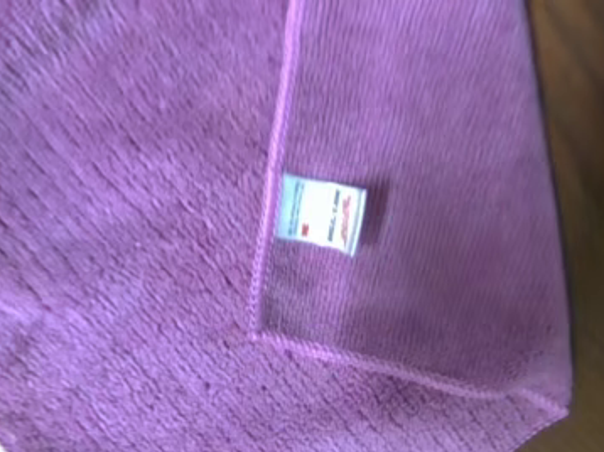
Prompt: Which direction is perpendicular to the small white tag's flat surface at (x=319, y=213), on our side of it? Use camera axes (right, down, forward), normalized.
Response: (0.00, 0.09, -1.00)

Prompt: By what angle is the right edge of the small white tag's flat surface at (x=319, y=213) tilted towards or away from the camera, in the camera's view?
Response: 2° away from the camera

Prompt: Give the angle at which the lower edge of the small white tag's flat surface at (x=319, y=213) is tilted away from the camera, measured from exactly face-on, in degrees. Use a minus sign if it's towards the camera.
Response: 4

